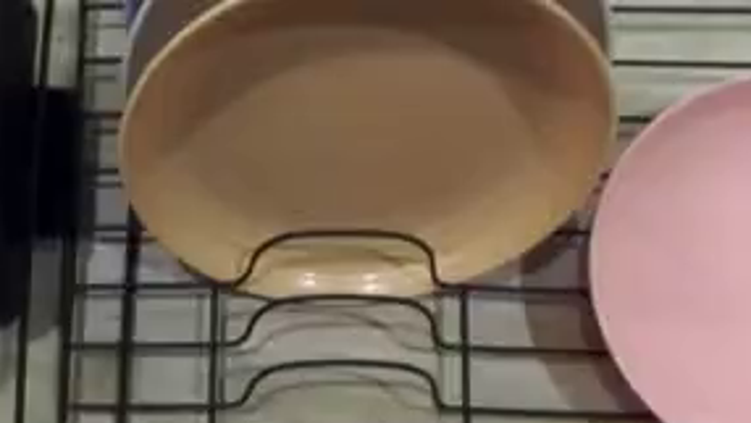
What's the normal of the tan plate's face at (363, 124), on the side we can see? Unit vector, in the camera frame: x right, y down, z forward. (0.04, 0.75, -0.66)
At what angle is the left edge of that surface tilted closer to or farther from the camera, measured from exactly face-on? 3 degrees closer
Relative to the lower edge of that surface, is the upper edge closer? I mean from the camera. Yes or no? yes
